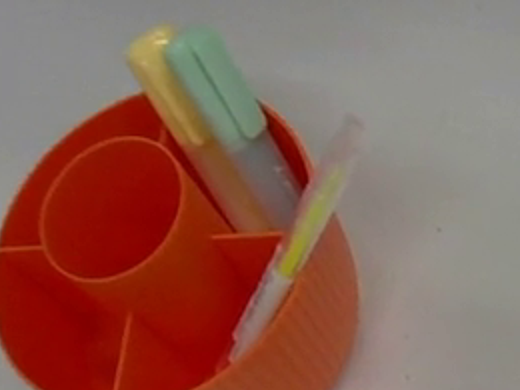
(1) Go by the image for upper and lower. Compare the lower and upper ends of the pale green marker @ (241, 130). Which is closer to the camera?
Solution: the upper end
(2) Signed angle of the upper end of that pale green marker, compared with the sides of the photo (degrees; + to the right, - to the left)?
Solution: -30
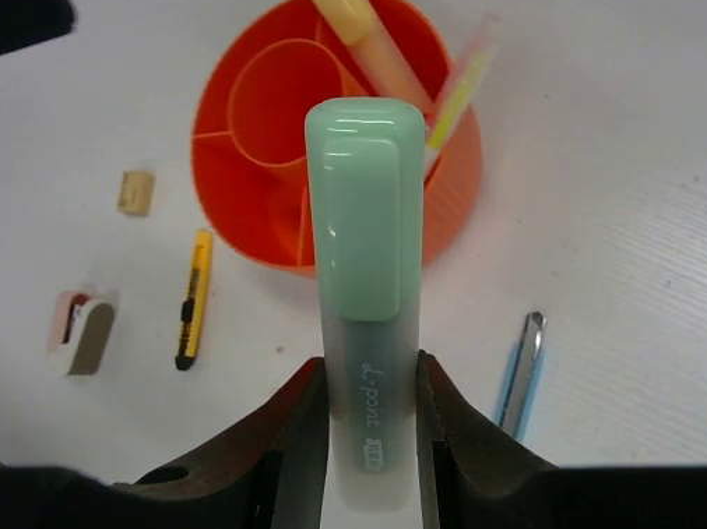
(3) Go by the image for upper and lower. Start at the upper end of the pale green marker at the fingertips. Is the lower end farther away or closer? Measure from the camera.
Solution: farther away
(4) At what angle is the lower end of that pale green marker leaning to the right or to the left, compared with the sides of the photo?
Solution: 1° to the right
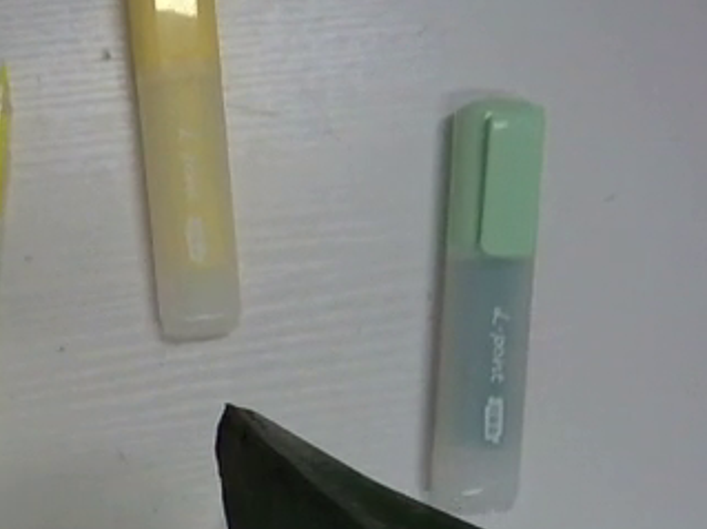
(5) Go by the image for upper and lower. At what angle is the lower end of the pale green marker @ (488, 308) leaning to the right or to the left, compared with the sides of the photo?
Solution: 3° to the left
